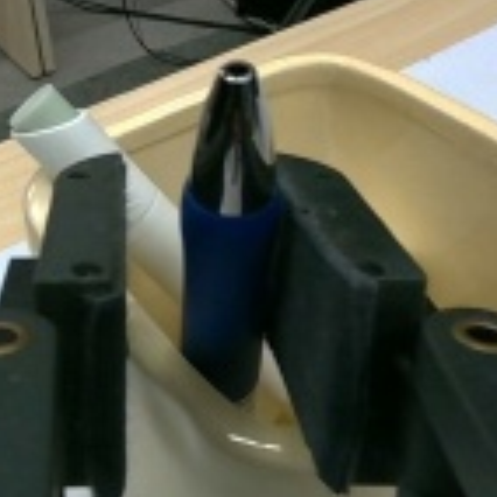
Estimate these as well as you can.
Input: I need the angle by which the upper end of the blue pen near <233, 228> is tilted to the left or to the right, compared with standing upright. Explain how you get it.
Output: Ends: upper <240, 61>; lower <224, 400>
Axis, lower to upper (right, down, forward): (0.06, -0.90, -0.42)
Up: (-0.05, -0.74, -0.67)
Result: 7° to the right
